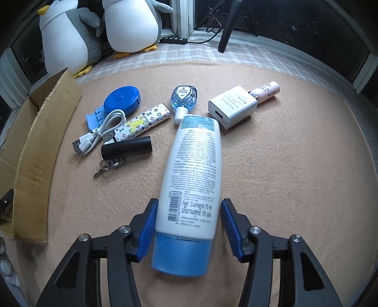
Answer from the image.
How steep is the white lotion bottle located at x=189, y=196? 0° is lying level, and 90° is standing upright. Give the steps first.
Ends: upper x=199, y=115; lower x=179, y=275
Axis, lower to upper (right, down, forward): (0.13, -0.88, 0.46)
Up: (-0.01, -0.45, -0.90)
Result: 1 deg.
